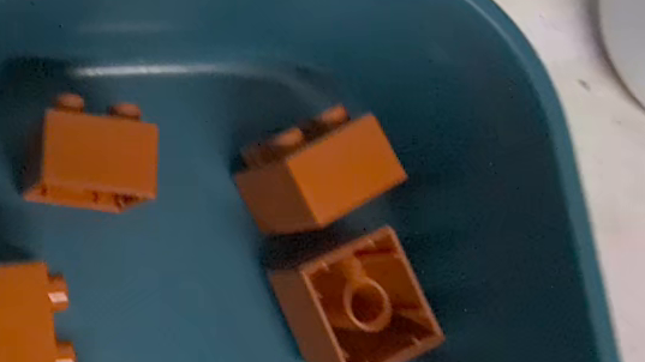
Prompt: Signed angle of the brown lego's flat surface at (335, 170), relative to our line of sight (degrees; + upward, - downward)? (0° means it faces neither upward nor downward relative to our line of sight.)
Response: 8

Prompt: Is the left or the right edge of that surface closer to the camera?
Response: left

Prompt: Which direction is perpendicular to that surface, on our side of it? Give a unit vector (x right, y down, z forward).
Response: x=0.52, y=-0.11, z=-0.85

